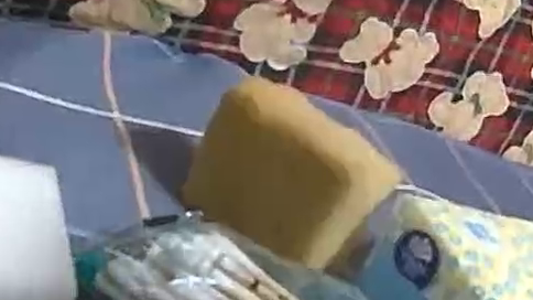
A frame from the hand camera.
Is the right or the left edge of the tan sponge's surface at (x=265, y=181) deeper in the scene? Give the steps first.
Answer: Normal (right, down, forward): x=-0.55, y=0.15, z=-0.82
Result: Left
